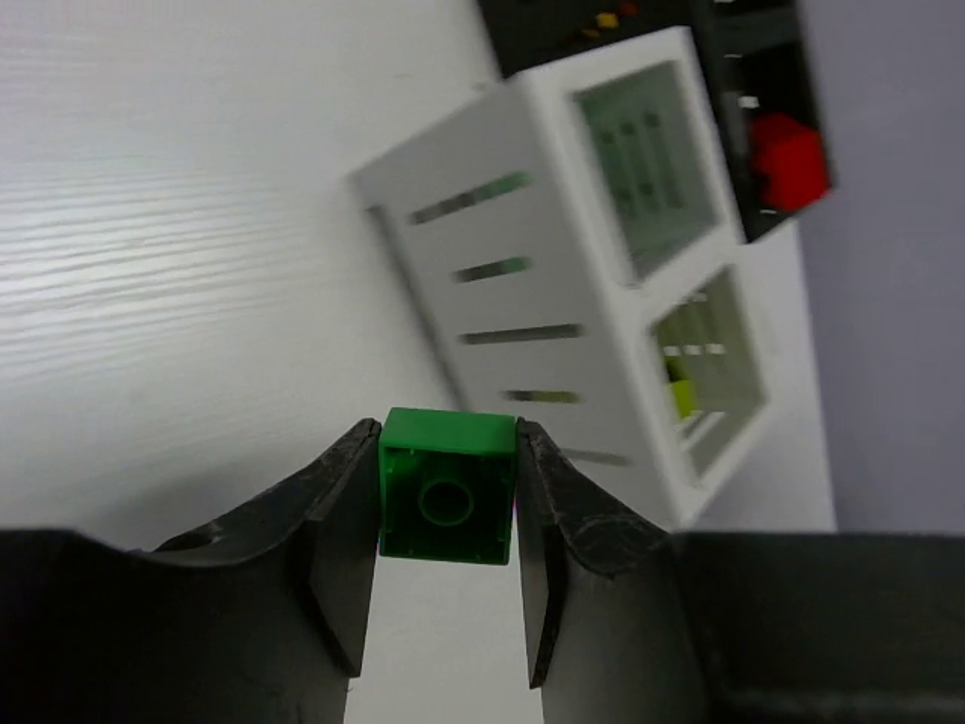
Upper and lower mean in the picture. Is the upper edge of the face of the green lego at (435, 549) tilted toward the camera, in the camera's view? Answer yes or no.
Yes.
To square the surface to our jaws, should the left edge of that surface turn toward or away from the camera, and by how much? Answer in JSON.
{"turn": "none", "degrees": 0}
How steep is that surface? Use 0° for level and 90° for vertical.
41 deg.
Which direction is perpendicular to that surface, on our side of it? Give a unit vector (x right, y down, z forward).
(0.01, 0.28, -0.96)
